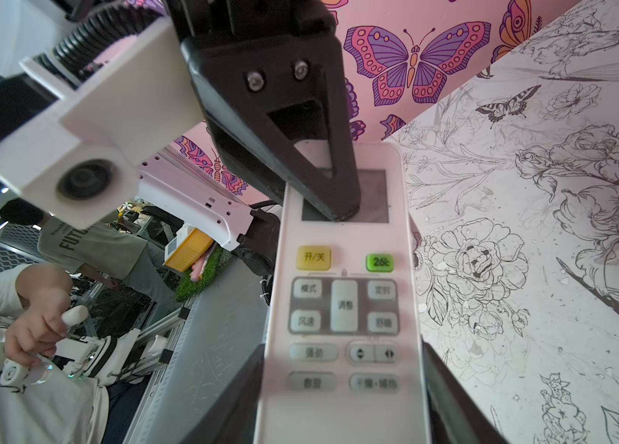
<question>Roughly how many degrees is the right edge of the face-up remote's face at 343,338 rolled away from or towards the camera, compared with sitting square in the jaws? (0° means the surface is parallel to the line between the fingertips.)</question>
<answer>1 degree away</answer>
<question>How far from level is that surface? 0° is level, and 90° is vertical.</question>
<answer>42 degrees</answer>
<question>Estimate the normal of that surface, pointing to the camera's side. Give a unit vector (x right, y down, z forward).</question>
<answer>[-0.10, -0.43, -0.90]</answer>
